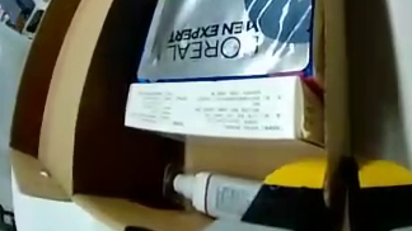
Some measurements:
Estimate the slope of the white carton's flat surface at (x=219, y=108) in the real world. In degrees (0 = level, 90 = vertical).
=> 1°.
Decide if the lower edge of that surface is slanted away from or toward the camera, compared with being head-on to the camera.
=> Toward.
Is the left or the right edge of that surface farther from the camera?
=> Left.
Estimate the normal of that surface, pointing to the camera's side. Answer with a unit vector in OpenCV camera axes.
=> [-0.60, -0.24, -0.77]
